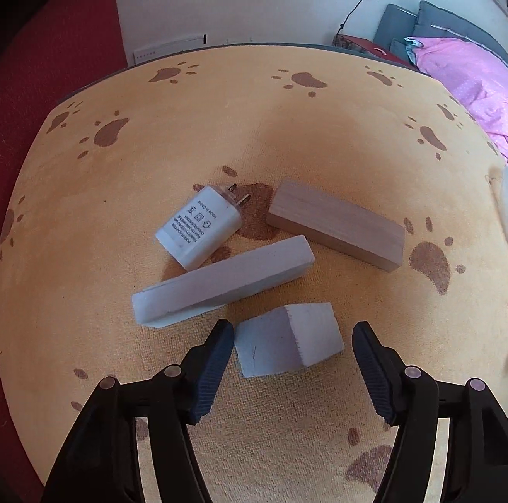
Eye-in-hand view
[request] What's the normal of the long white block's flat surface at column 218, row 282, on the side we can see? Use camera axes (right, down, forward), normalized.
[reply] [0.05, -0.28, -0.96]
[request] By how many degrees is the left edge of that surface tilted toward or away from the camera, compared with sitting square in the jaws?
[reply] 11° toward
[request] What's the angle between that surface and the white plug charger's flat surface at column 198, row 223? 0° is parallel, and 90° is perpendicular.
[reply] 4°
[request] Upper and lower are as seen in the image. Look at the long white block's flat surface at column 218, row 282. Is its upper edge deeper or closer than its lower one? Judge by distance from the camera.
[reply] Deeper
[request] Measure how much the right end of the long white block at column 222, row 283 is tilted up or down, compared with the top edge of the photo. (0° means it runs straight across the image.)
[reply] 20° up
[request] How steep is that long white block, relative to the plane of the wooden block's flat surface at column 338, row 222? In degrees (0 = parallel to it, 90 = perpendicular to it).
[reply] 0°
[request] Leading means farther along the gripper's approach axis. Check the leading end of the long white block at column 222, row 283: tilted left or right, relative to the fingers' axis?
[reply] Right
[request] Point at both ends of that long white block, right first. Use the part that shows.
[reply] column 312, row 250 and column 134, row 316
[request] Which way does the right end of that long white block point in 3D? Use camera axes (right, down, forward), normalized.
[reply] [0.93, -0.33, 0.14]
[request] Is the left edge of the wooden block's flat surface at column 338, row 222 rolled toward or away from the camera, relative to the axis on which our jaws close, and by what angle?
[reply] 9° toward
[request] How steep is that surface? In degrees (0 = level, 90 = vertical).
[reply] 2°
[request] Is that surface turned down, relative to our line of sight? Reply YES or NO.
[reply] NO
